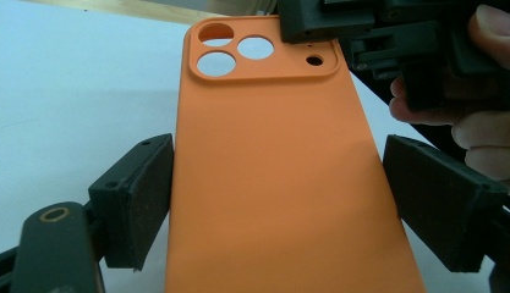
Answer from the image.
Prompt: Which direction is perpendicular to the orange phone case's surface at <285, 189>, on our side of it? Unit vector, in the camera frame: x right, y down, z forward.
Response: (0.03, -0.47, -0.88)

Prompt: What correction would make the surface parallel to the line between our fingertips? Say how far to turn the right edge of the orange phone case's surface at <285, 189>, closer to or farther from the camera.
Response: Turn it 1 degree closer to the camera.

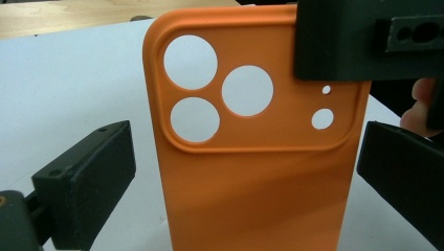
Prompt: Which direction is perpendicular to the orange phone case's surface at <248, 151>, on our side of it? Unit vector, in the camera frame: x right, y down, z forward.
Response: (-0.01, 0.39, -0.92)

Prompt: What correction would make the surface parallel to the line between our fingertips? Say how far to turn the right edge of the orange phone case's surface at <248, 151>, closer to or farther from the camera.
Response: Turn it 1 degree farther from the camera.

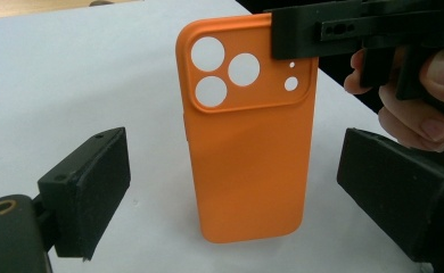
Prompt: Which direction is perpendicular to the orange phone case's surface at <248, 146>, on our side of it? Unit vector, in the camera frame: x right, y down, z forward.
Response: (0.14, 0.45, -0.88)

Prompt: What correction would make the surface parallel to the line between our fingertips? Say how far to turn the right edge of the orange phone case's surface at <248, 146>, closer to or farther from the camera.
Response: Turn it 5 degrees closer to the camera.

